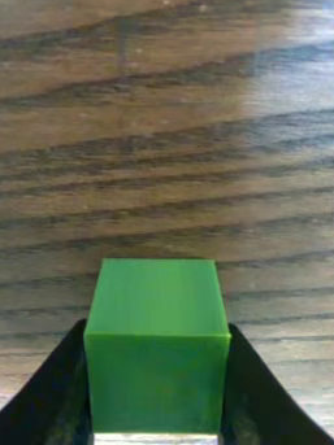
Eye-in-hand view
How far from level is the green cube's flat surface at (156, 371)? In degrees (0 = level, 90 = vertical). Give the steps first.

Normal (right, down, forward): x=0.02, y=0.33, z=-0.94
Up: x=0.01, y=0.42, z=-0.91
Result: 6°

